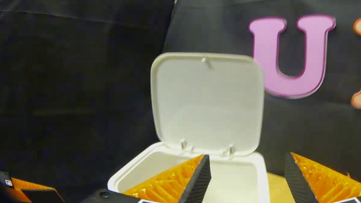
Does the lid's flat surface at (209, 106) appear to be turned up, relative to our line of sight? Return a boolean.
false
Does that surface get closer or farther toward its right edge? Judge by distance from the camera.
closer
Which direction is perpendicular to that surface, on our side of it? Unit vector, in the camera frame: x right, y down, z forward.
[-0.40, 0.28, -0.87]
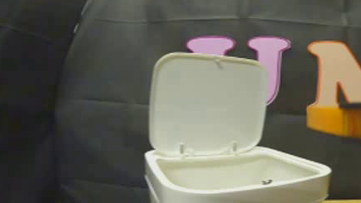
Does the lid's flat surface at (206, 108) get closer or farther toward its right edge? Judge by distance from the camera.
farther
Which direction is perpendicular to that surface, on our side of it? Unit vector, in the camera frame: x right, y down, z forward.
[0.25, 0.14, -0.96]
